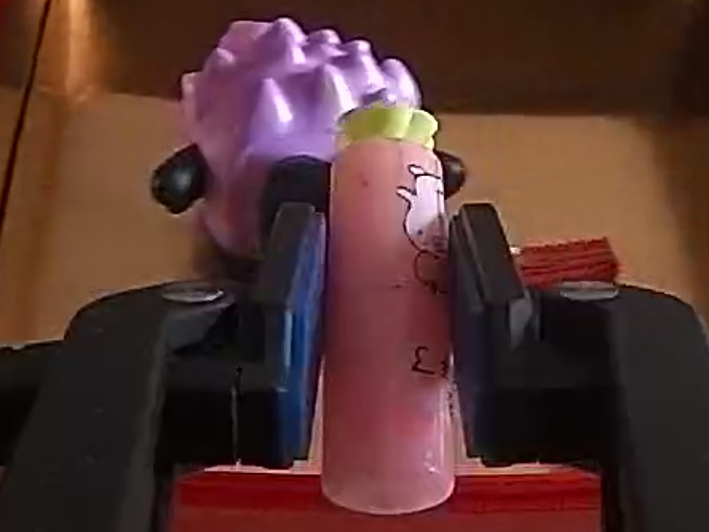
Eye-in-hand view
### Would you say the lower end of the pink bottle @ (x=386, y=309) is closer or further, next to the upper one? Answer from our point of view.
closer

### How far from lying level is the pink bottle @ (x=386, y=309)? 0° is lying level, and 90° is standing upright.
13°

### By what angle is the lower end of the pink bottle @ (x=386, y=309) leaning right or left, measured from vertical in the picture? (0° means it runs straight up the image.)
2° right

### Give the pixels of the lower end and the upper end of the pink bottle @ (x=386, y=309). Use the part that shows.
(x=393, y=514) and (x=379, y=104)

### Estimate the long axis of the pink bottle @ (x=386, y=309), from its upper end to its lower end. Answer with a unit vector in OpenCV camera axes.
x=0.02, y=0.93, z=-0.38

